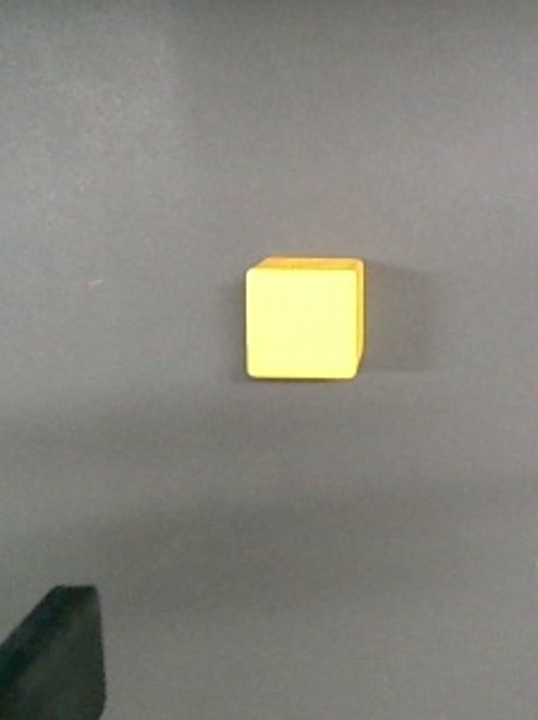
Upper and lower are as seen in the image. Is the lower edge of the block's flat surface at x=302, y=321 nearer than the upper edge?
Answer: No.
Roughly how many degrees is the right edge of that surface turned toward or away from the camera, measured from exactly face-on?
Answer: Toward the camera by 5 degrees.
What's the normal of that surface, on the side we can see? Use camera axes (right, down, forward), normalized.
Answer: [-0.13, 0.18, -0.98]
